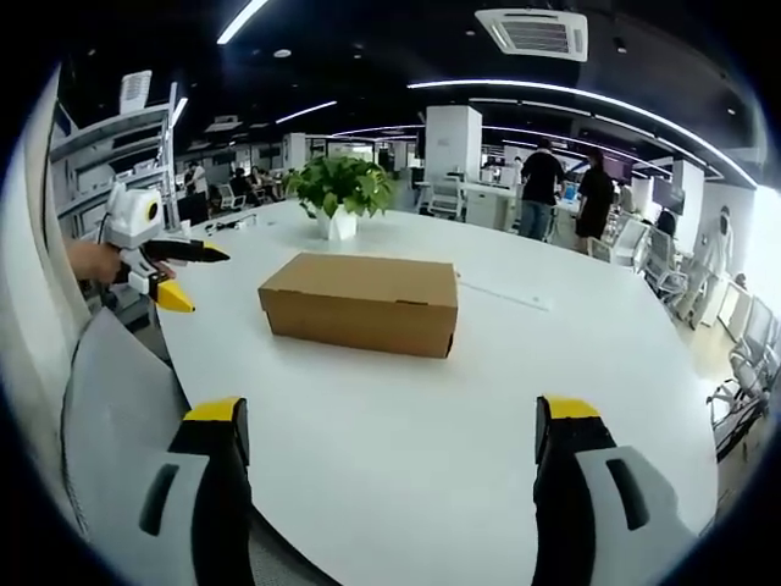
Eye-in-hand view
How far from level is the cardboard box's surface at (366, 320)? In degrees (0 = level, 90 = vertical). 88°.
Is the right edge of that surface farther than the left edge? Nope.
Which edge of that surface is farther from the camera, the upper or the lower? Lower.
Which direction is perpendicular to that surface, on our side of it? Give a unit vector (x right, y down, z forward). (-0.17, 0.50, -0.85)
